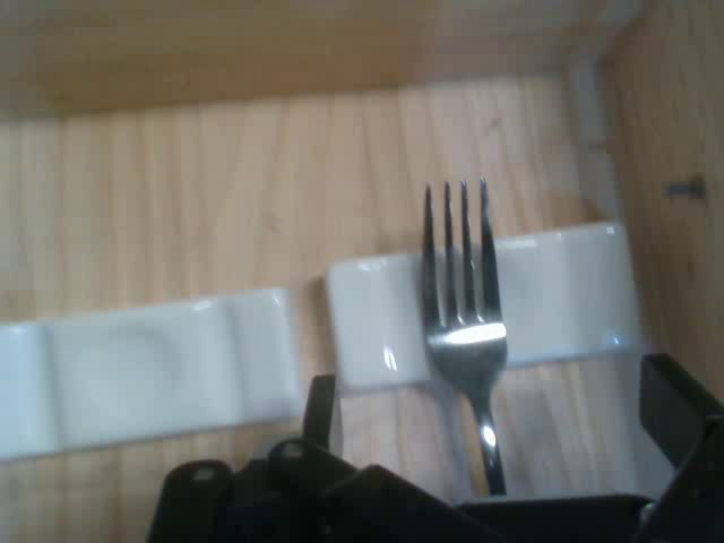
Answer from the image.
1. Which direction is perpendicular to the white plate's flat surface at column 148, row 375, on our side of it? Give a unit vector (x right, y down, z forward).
x=0.06, y=-0.07, z=-1.00
